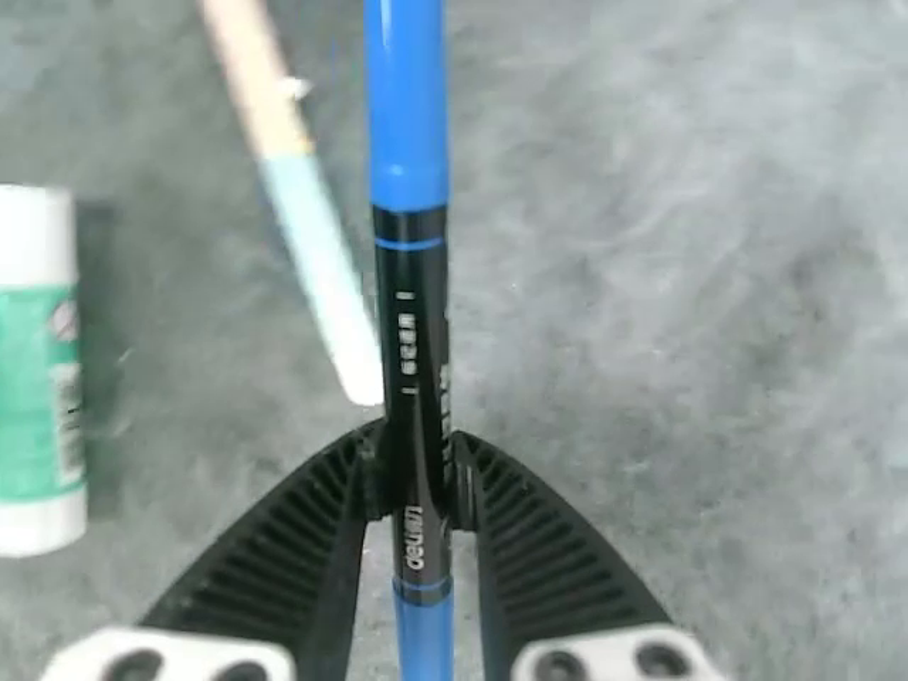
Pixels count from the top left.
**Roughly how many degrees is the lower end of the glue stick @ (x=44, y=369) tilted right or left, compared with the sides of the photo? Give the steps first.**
Ends: lower (x=42, y=553); upper (x=47, y=188)
Result: left by 1°

